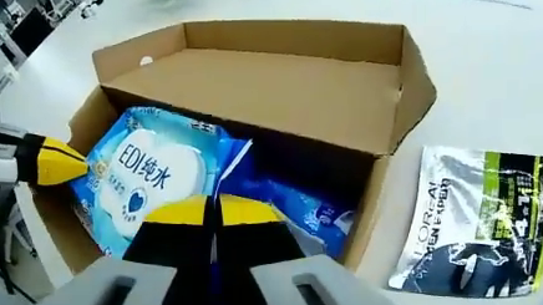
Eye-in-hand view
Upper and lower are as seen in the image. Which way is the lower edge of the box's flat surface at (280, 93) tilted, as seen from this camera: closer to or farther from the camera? closer
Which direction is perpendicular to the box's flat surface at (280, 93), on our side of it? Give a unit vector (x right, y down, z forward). x=-0.04, y=-0.80, z=-0.59
